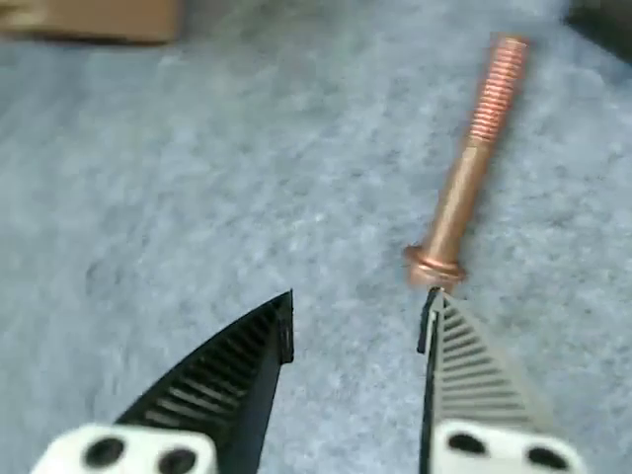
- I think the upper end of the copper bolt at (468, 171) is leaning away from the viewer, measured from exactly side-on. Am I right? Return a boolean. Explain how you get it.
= Ends: upper (518, 37); lower (424, 287)
Axis, lower to upper (right, down, forward): [0.24, -0.91, -0.35]
Result: false
